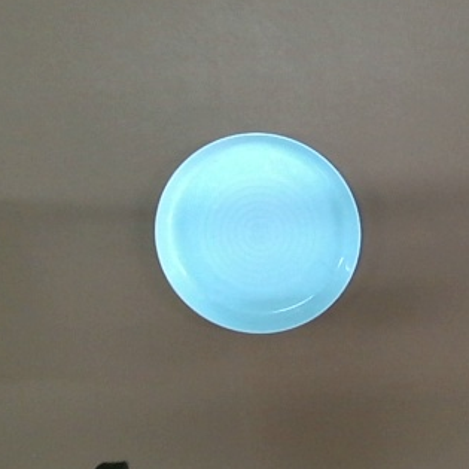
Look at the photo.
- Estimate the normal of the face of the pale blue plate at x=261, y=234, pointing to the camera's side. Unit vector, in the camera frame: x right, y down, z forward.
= x=-0.12, y=0.21, z=-0.97
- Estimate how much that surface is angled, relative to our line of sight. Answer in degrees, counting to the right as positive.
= -4
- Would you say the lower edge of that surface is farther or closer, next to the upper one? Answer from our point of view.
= Farther.
